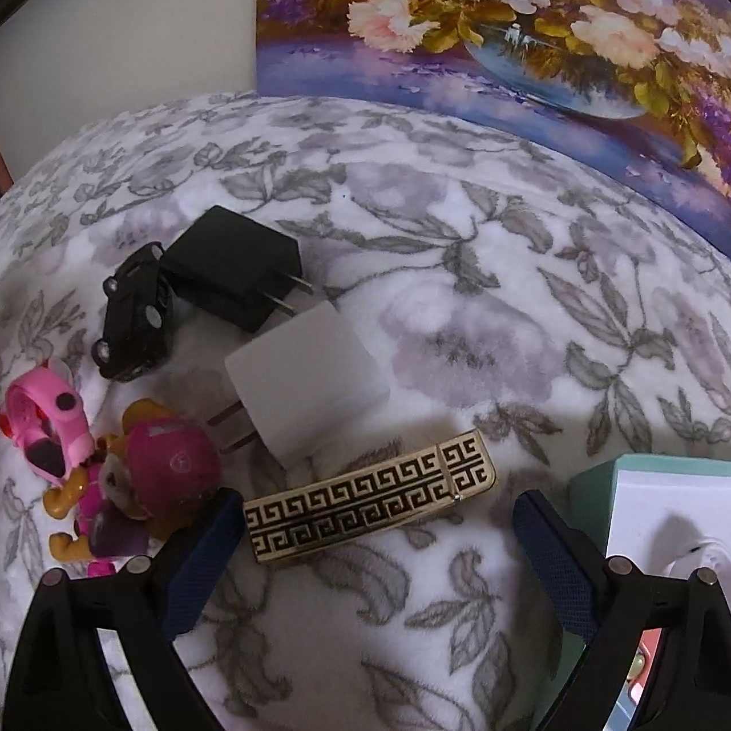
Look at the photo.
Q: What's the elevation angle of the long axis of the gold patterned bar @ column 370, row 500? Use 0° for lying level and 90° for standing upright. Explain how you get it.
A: Ends: right column 489, row 455; left column 249, row 537
Axis, left to right (right, down, forward): (0.95, -0.30, 0.12)
Up: (0.00, -0.47, -0.88)
Result: 2°.
